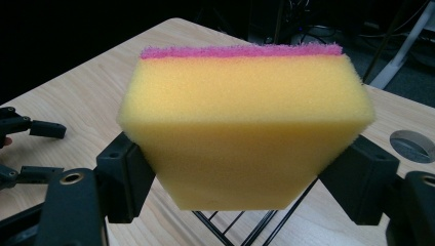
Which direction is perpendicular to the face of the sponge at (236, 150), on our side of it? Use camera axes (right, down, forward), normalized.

(-0.03, 0.83, -0.56)

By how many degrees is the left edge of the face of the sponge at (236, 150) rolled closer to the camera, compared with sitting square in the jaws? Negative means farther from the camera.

-2

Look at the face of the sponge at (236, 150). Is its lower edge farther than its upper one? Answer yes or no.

yes

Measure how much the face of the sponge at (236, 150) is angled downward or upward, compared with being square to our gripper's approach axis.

38 degrees down

